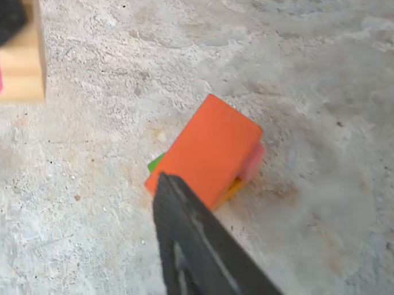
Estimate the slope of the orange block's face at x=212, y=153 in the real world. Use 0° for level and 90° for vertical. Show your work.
Normal (right, down, forward): x=-0.01, y=-0.28, z=-0.96
Up: x=-0.01, y=-0.27, z=-0.96
Result: 1 deg
